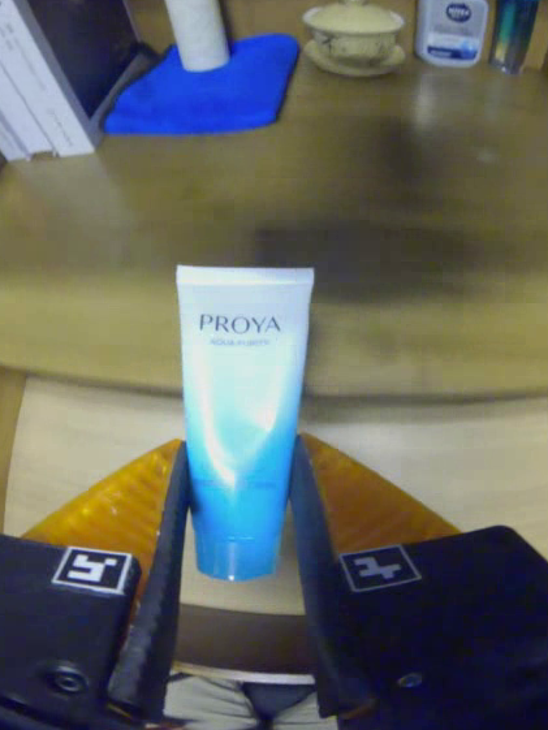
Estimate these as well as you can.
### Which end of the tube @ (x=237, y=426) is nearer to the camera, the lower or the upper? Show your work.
Ends: upper (x=237, y=267); lower (x=238, y=580)
Axis, lower to upper (right, down, forward): [0.01, -0.98, -0.18]
Result: upper

